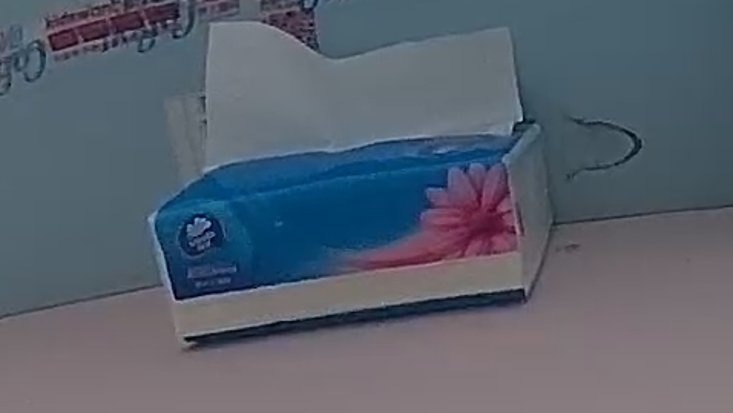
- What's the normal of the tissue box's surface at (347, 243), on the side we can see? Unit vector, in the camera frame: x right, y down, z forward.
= x=-0.24, y=0.24, z=-0.94
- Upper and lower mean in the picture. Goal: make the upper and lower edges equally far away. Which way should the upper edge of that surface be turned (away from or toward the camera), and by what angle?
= Turn it away from the camera by 16 deg
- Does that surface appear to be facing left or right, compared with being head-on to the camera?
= Left
